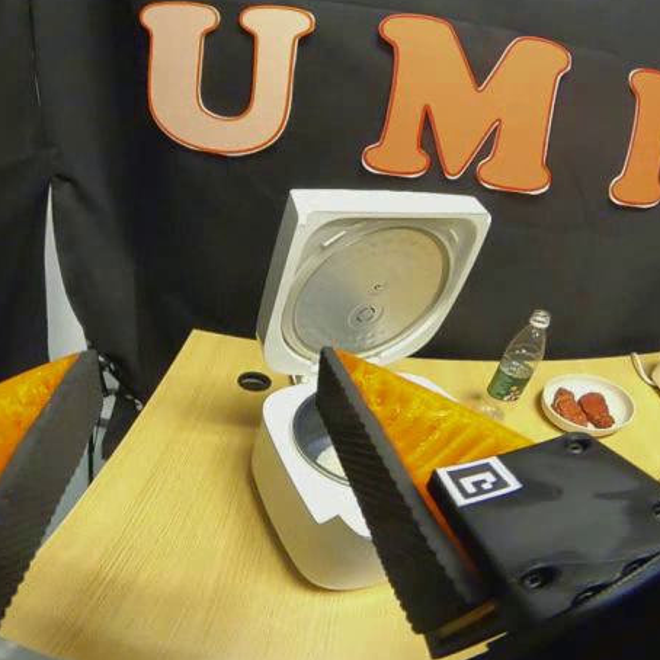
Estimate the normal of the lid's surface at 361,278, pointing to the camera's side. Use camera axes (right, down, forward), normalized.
[0.37, 0.69, -0.63]
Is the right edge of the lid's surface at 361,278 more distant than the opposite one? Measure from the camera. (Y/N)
Y
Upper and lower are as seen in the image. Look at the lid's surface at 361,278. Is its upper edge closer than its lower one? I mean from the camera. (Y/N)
Y
